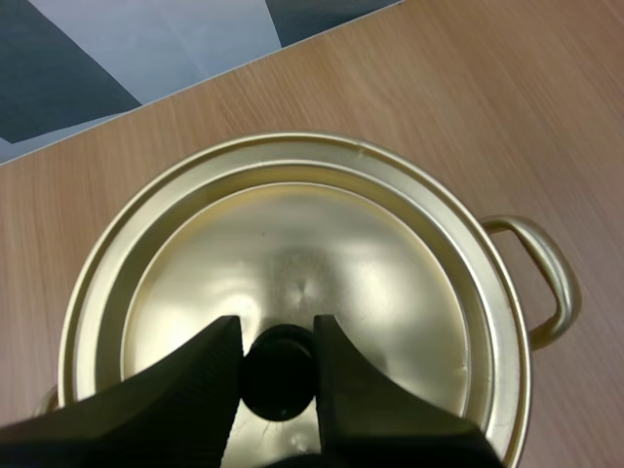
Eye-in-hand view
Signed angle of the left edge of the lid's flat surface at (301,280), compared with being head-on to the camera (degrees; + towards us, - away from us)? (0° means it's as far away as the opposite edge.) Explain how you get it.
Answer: Normal (right, down, forward): [-0.09, -0.12, -0.99]
Result: -7
